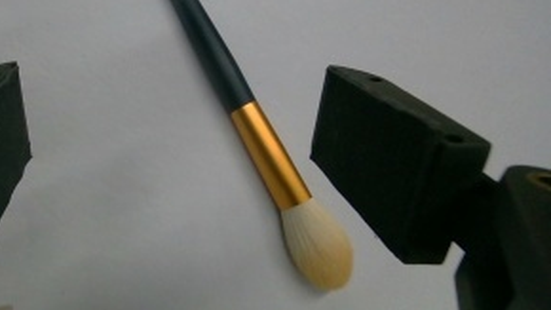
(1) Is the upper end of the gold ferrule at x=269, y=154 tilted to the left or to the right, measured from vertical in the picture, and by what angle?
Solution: left by 29°
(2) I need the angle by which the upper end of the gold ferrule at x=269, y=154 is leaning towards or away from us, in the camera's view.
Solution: towards by 2°
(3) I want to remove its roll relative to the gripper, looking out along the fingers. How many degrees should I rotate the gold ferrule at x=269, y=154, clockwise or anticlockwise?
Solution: turn it clockwise by 29°
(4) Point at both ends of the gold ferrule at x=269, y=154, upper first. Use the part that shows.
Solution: x=242, y=106 and x=296, y=205
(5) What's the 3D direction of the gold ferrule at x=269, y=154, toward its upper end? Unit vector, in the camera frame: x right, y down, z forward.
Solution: (-0.47, -0.88, -0.04)
